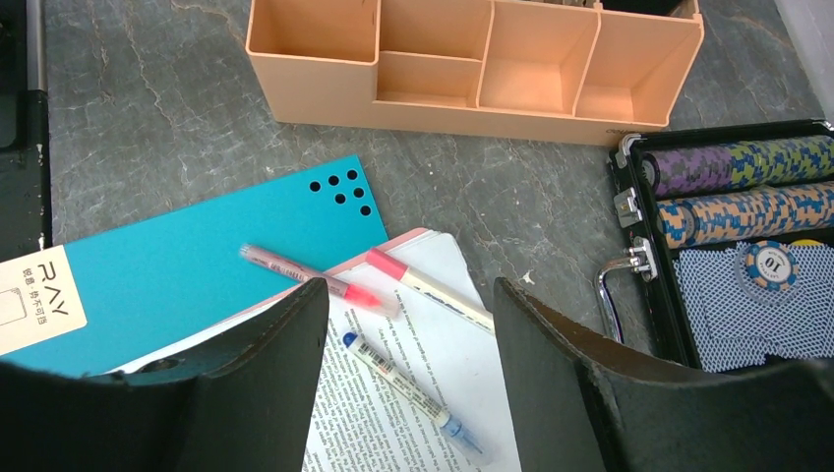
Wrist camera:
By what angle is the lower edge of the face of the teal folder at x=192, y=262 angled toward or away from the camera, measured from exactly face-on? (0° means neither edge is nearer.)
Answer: 8 deg toward the camera
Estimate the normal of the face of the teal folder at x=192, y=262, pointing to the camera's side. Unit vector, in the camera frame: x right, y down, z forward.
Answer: x=0.15, y=-0.19, z=-0.97
